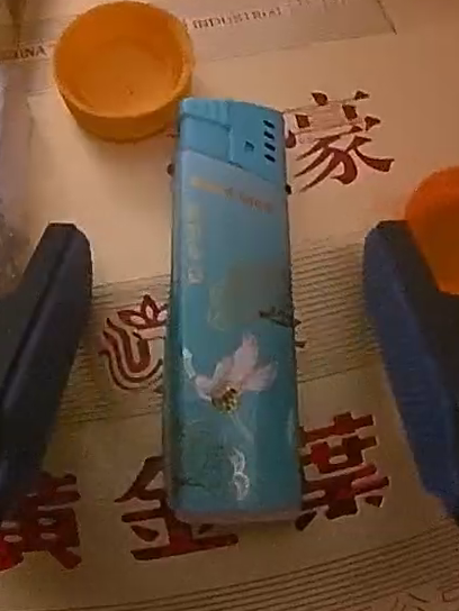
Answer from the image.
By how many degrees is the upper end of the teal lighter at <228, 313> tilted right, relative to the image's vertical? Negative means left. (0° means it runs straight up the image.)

0

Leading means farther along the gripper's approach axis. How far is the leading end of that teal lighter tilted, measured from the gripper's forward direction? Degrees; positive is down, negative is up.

-40

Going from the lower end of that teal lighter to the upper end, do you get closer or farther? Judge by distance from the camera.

farther

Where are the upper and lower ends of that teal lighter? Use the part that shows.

<229, 98> and <228, 526>

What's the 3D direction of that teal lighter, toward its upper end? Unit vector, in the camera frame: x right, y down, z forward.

x=0.00, y=-0.97, z=0.25

